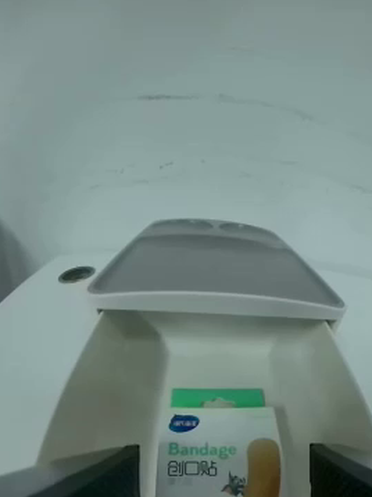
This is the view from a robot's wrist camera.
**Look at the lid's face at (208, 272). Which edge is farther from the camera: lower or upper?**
upper

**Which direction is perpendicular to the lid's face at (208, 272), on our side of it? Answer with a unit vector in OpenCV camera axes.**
(0.02, -0.95, -0.30)

